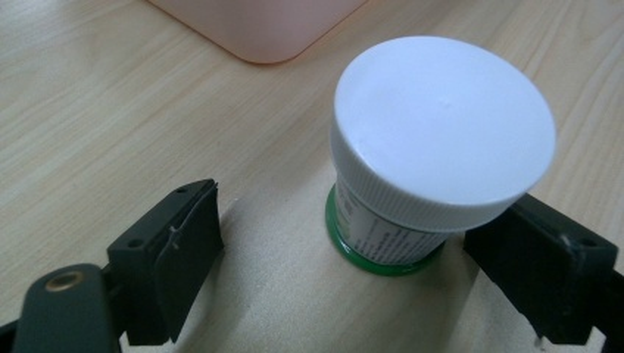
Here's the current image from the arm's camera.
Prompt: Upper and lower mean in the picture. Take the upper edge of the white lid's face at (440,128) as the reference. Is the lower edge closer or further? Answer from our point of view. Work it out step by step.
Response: Normal (right, down, forward): (0.01, -0.43, -0.90)
Result: closer

